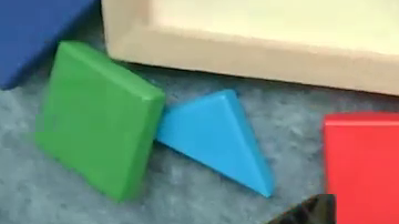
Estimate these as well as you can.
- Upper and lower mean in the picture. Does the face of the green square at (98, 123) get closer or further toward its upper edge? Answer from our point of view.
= Closer.
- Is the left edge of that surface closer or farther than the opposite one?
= Farther.
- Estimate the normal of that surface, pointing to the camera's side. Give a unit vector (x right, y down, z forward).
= x=-0.58, y=0.16, z=-0.80
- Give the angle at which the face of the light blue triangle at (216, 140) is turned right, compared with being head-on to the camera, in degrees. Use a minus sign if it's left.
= -21
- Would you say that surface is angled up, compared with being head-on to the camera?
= No.
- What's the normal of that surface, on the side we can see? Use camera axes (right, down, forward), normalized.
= x=-0.37, y=0.29, z=-0.88
